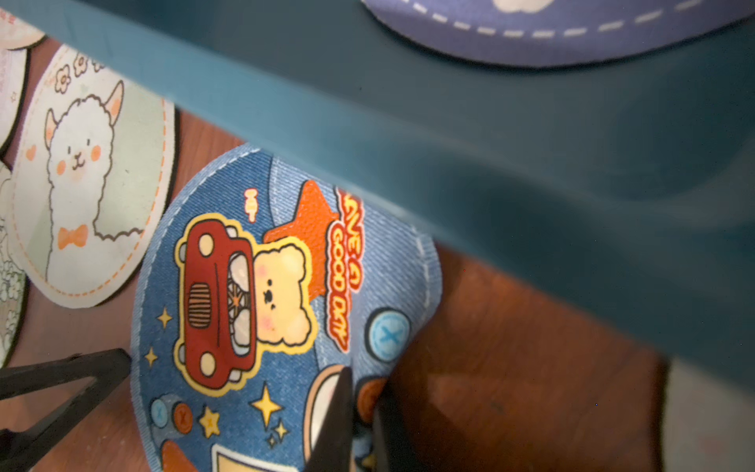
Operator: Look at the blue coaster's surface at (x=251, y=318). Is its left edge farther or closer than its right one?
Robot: Farther
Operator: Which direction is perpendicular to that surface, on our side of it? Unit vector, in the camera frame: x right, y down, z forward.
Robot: [-0.30, -0.04, -0.95]
